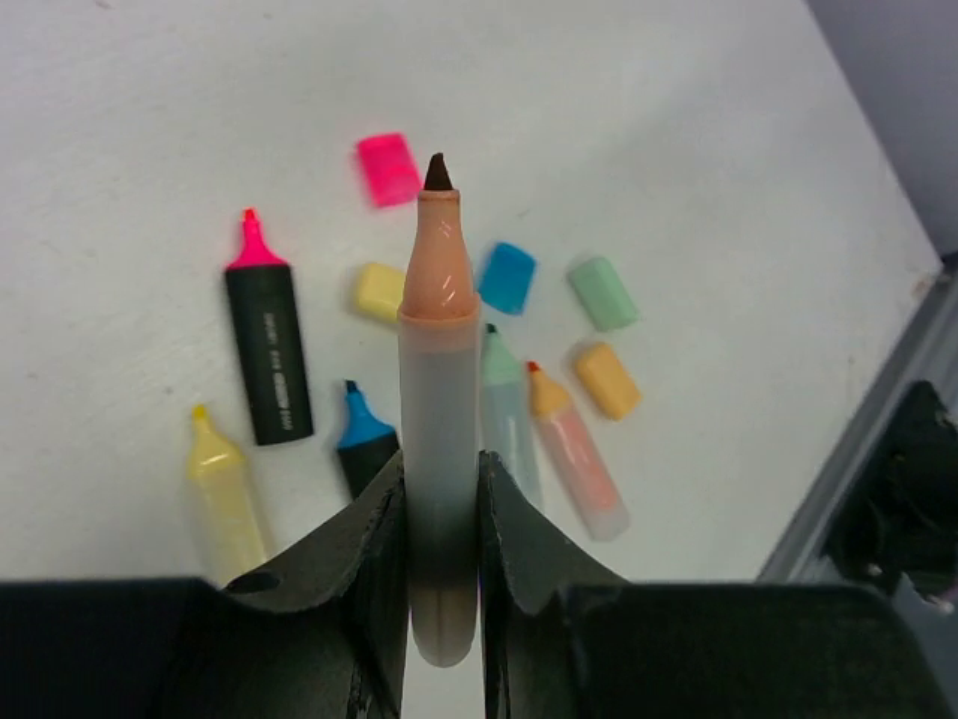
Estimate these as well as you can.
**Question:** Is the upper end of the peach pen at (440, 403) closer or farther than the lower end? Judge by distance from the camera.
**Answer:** closer

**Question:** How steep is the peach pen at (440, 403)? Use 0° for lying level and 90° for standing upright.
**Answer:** 23 degrees

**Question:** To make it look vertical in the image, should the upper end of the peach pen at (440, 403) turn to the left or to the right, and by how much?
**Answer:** turn it 1 degree right

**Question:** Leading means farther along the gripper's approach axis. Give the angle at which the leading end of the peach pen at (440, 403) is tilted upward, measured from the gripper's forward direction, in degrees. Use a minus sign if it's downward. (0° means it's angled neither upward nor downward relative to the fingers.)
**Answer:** 58

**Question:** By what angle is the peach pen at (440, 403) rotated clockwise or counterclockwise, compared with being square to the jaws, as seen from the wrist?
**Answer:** 0 degrees

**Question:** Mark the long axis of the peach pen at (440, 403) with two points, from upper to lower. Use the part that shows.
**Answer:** (437, 154) and (443, 666)

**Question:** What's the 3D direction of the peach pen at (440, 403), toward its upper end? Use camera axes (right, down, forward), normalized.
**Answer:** (0.01, -0.96, -0.28)

